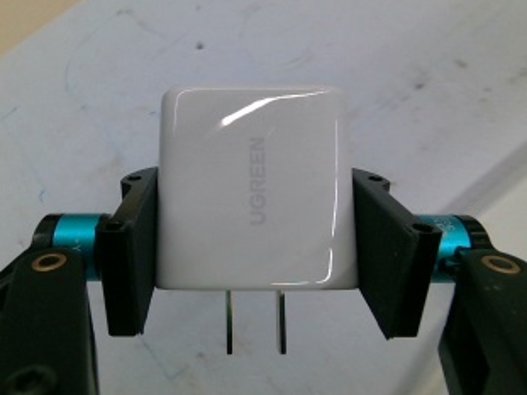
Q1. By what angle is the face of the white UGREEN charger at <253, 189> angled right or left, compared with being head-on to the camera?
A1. Right by 4 degrees.

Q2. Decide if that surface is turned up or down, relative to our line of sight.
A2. Up.

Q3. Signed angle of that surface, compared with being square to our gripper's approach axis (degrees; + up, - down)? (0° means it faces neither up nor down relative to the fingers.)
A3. 27

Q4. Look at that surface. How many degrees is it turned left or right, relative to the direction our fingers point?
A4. Left by 2 degrees.

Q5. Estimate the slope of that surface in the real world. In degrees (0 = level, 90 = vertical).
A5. 5 degrees.

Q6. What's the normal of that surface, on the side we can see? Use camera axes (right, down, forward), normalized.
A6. [0.09, -0.16, -0.98]

